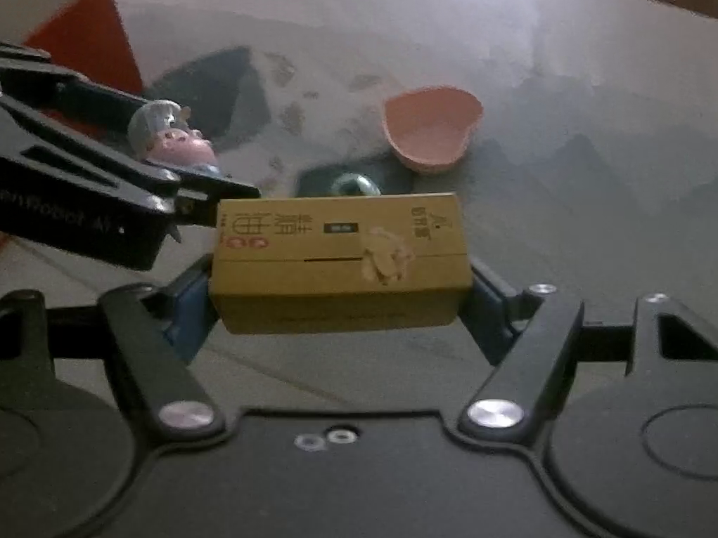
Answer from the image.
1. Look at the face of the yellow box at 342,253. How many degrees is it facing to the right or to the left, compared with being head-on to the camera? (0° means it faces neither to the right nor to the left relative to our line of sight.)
Right by 1°
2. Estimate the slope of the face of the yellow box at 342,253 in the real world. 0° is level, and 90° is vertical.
6°
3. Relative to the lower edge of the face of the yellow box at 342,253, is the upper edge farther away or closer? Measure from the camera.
Farther away
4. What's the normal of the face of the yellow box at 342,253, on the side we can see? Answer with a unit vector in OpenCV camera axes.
[0.04, -0.46, -0.89]
